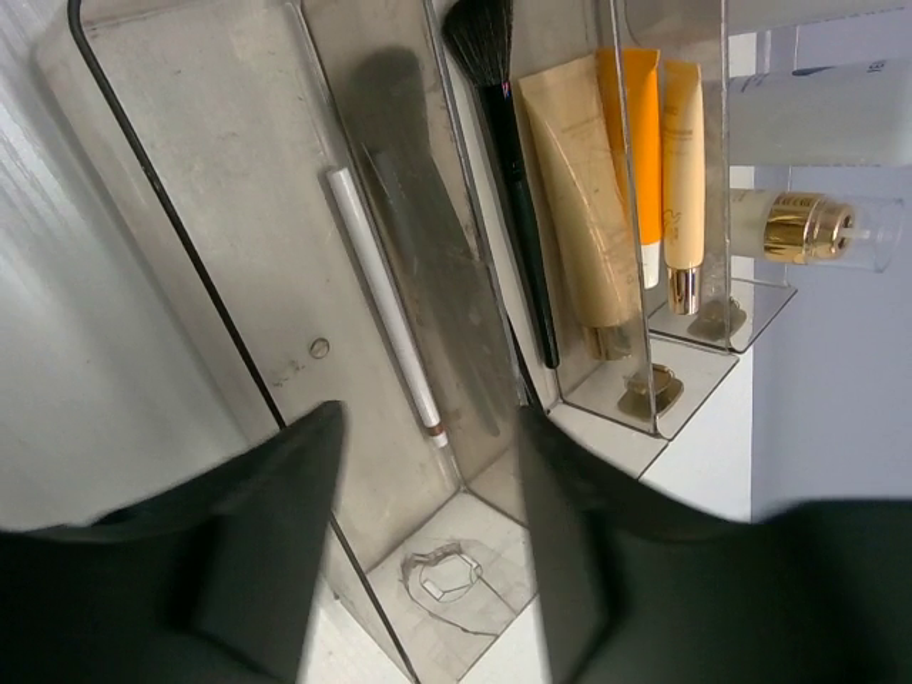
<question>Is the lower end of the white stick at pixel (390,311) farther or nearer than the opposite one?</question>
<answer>farther</answer>
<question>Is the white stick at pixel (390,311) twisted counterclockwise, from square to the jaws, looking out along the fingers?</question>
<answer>yes</answer>
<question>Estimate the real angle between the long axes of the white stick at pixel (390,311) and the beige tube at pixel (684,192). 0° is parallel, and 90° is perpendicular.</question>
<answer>3°</answer>
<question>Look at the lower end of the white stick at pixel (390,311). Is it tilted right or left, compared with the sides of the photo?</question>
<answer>right</answer>
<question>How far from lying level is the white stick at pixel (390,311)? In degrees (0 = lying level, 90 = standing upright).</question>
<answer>1°</answer>
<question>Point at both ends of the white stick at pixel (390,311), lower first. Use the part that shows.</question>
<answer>(443,447) and (336,169)</answer>
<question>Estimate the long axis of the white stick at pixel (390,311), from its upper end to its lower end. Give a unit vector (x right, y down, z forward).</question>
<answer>(0.26, 0.82, 0.52)</answer>
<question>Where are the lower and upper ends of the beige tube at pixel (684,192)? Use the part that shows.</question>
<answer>(684,314) and (684,59)</answer>
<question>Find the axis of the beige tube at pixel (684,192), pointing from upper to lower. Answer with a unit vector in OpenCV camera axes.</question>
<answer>(0.22, 0.82, 0.53)</answer>
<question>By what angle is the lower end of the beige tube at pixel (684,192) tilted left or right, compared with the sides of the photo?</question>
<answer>0°</answer>
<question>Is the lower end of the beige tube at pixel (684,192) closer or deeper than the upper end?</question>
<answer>deeper</answer>
